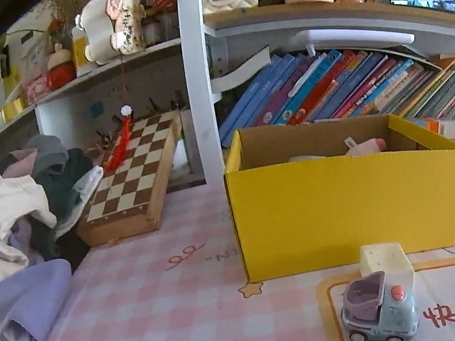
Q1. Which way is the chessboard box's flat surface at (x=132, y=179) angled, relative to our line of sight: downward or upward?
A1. Upward.

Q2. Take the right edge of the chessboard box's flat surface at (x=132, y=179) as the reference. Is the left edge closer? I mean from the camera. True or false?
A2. False.

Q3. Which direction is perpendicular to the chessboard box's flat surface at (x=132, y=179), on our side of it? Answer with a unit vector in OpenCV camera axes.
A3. (-0.23, -0.71, -0.66)

